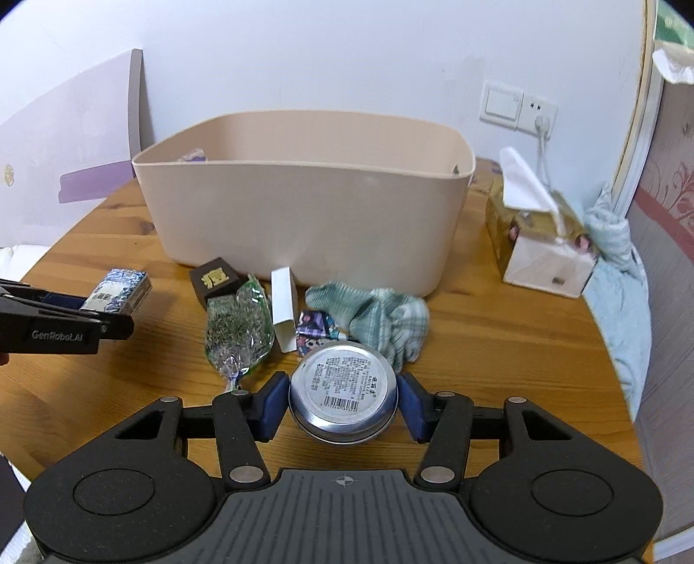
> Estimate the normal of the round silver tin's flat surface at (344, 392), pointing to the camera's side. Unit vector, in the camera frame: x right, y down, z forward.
x=0.00, y=-0.70, z=-0.72
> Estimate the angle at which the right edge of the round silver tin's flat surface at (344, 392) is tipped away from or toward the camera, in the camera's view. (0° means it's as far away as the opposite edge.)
0 degrees
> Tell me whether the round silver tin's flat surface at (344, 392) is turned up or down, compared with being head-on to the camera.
up
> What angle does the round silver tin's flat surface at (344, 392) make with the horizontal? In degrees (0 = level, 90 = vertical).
6 degrees
